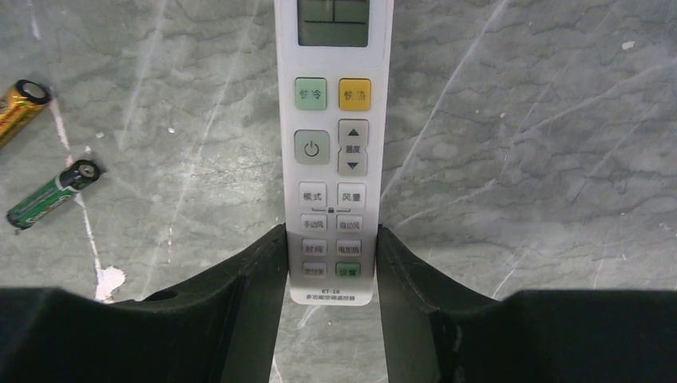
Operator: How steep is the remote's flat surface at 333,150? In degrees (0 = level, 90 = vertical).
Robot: 2°
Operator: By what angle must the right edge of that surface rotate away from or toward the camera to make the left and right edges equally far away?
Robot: turn it 3° away from the camera
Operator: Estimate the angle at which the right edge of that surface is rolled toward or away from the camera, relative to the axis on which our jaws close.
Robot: 0°
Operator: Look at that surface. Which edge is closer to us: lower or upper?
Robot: the upper edge
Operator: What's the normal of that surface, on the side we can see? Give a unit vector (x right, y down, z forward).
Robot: x=-0.03, y=0.41, z=-0.91
